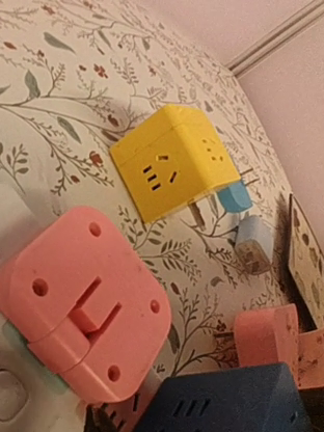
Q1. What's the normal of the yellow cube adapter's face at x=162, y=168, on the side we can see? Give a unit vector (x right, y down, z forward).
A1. [-0.50, 0.18, -0.85]

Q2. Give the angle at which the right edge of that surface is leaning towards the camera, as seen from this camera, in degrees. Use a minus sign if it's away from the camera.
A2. 30

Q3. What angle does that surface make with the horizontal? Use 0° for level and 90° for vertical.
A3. 90 degrees

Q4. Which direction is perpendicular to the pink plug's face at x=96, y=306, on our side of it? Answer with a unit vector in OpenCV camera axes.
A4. [0.74, -0.39, -0.55]

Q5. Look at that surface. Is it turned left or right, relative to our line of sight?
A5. right

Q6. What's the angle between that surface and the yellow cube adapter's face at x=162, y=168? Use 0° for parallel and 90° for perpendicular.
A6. 88 degrees

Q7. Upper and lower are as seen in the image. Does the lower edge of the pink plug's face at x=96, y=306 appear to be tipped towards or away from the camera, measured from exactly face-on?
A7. towards

